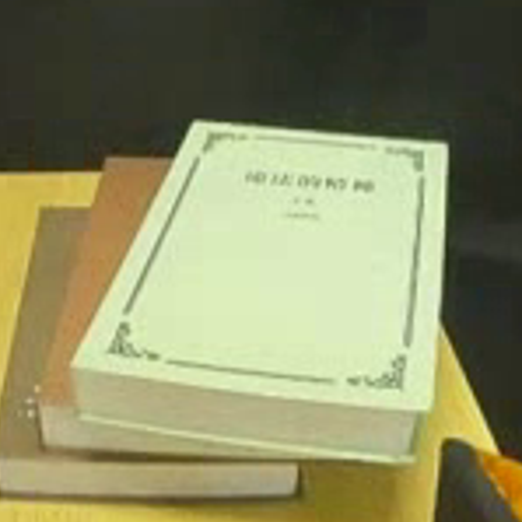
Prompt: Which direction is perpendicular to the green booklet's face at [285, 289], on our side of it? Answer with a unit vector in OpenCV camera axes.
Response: [-0.05, -0.72, -0.69]

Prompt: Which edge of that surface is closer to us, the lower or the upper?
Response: The lower edge

